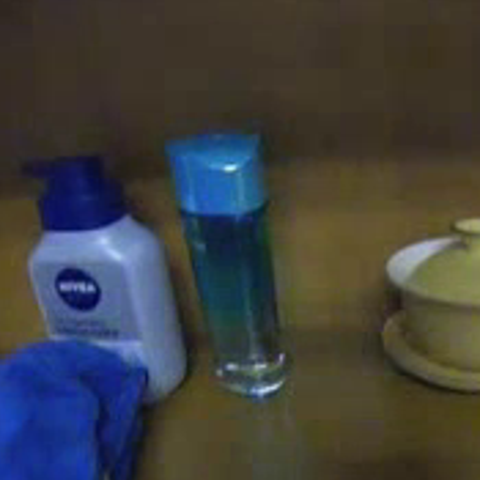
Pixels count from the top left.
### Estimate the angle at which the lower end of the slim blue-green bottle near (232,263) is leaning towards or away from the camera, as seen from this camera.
Away by 30 deg.

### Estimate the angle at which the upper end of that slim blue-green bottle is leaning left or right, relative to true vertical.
Right by 1 deg.

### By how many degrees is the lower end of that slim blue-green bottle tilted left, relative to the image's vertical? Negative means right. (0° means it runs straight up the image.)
-8

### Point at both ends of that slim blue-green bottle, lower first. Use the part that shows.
(251,395) and (214,133)

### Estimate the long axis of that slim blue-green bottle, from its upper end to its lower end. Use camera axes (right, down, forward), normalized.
x=0.11, y=0.88, z=0.46

